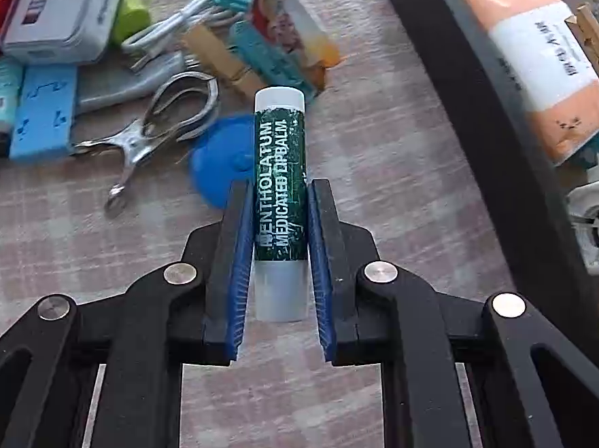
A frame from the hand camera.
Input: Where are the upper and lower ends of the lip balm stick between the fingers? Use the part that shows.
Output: (278, 85) and (283, 323)
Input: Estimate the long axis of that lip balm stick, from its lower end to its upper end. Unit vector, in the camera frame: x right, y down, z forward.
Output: x=-0.03, y=-1.00, z=0.04
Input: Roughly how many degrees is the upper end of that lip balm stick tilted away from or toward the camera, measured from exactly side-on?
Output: 5° away from the camera.
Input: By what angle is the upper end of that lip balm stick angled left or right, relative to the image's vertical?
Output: 1° left.
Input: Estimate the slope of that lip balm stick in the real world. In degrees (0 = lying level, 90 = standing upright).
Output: 6°.
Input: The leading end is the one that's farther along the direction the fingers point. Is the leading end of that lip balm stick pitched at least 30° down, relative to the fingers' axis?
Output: No.
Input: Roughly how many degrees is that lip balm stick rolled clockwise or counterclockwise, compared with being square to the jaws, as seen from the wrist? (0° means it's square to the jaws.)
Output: 2° counterclockwise.
